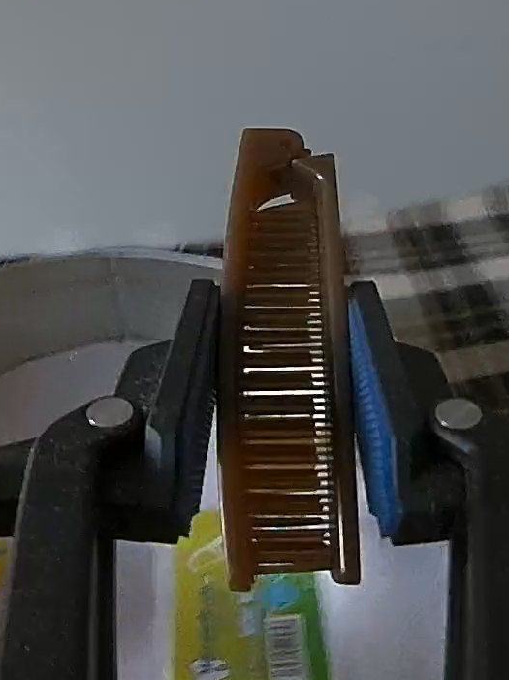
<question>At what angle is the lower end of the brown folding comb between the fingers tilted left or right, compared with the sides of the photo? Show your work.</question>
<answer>Ends: lower <289, 590>; upper <283, 128>
Result: 1 degree right</answer>
